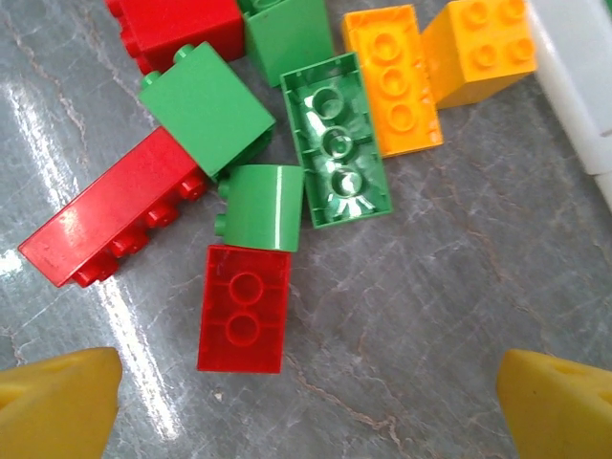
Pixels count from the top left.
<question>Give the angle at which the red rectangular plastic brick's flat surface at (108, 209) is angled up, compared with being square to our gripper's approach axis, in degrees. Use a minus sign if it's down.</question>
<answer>27</answer>
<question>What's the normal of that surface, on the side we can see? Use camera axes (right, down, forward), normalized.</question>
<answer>(0.15, -0.01, -0.99)</answer>
